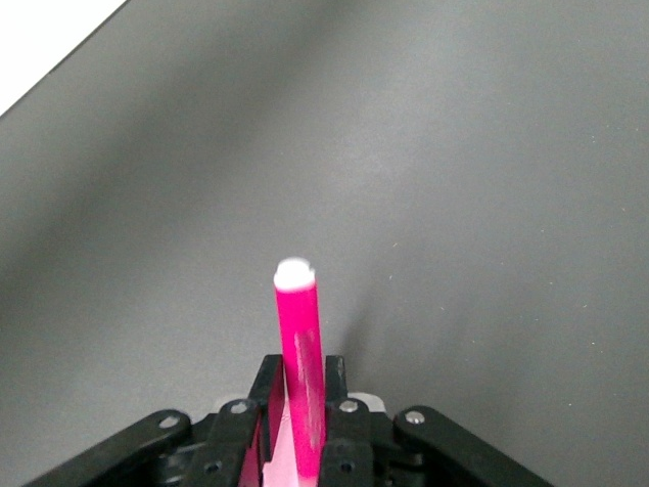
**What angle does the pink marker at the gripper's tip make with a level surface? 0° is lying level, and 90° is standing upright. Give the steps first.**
Ends: upper 294,258; lower 312,484
Axis, lower to upper (right, down, forward): (-0.05, -0.96, -0.28)
Up: (0.04, -0.40, -0.91)
Result: 40°

